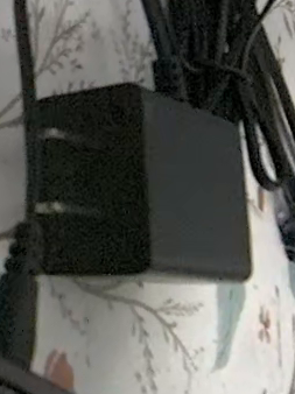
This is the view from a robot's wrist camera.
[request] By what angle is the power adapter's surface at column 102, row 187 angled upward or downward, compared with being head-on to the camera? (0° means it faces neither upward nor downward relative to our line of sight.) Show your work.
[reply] Normal (right, down, forward): x=-0.32, y=-0.10, z=-0.94
Result: 7 degrees up
